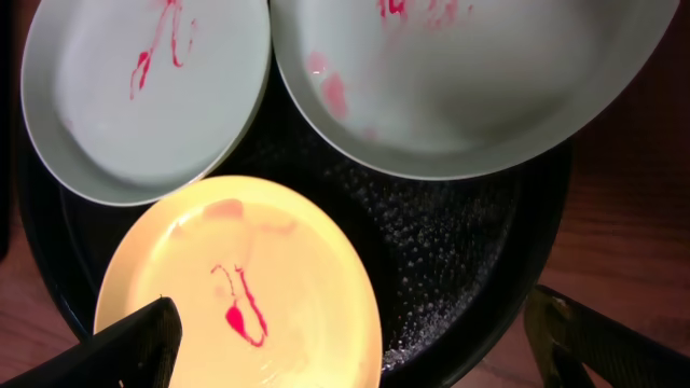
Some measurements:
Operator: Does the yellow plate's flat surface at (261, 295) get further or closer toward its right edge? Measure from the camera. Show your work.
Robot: Normal (right, down, forward): x=-0.24, y=-0.07, z=-0.97
Result: Closer
